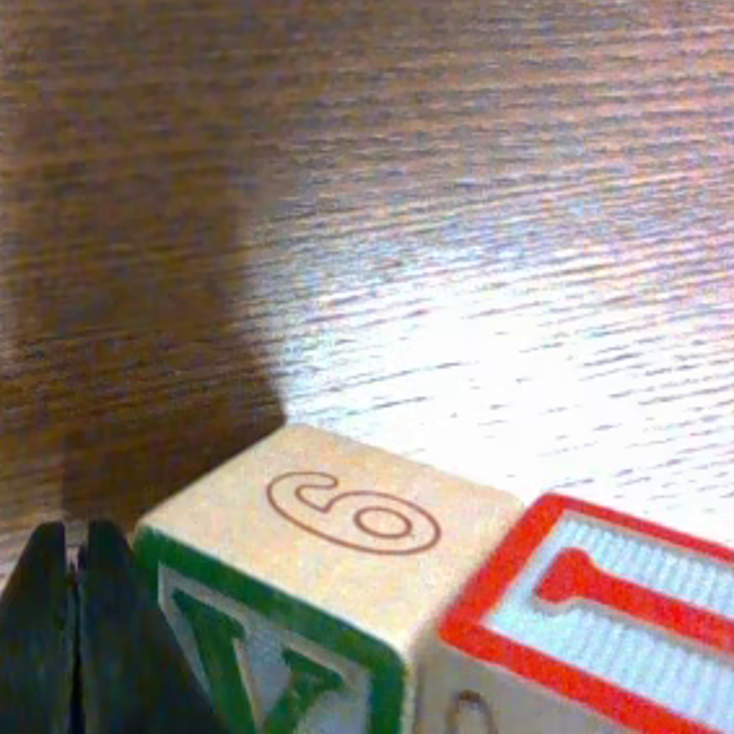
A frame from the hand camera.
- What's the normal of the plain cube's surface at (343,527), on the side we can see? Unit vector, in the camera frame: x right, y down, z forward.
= x=0.08, y=-0.92, z=-0.38
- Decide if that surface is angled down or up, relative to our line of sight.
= up
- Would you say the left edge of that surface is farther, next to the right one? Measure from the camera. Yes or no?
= no
